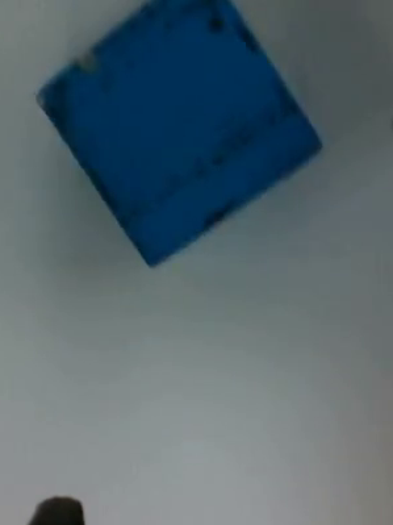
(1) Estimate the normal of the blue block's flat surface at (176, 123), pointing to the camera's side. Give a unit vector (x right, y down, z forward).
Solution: (-0.02, 0.05, -1.00)
